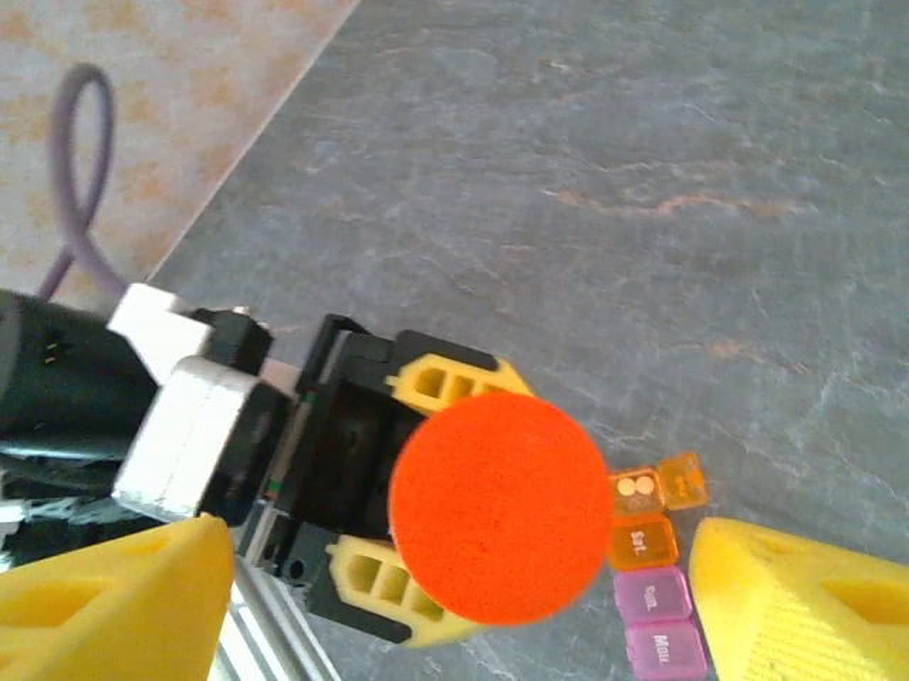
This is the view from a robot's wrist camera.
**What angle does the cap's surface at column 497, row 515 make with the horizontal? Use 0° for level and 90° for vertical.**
29°

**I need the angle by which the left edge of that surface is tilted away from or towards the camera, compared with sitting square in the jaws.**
3° towards

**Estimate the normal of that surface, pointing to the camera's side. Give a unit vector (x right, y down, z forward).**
[0.05, -0.28, -0.96]

